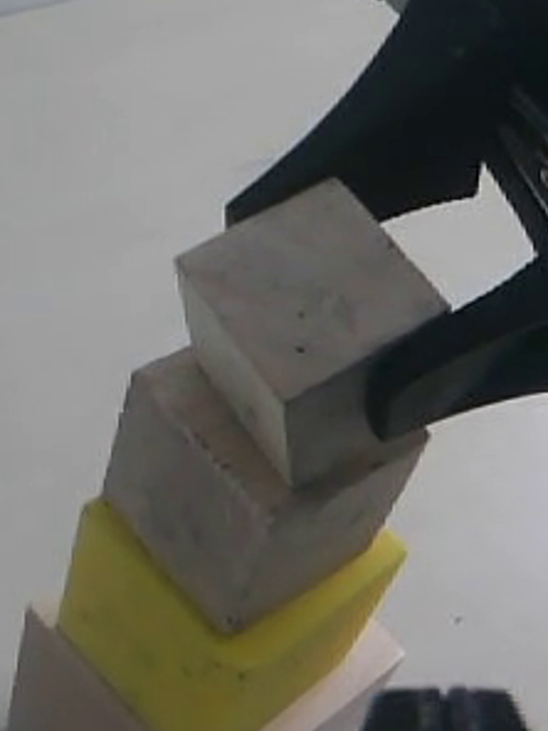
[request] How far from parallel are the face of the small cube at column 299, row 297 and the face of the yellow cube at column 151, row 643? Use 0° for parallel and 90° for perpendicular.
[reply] 65°
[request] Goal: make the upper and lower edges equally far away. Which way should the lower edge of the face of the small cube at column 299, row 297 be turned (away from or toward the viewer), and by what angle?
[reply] turn it away from the viewer by 33°
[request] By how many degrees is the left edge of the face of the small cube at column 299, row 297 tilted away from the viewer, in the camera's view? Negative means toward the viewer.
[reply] 5
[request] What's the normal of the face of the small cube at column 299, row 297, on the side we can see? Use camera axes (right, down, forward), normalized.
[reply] (-0.10, -0.49, -0.87)
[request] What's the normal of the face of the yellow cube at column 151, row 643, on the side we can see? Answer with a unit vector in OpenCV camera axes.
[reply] (-0.71, 0.36, -0.61)
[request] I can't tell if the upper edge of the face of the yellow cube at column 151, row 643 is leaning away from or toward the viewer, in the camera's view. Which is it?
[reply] toward
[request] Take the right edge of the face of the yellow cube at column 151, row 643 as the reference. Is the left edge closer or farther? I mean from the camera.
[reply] farther
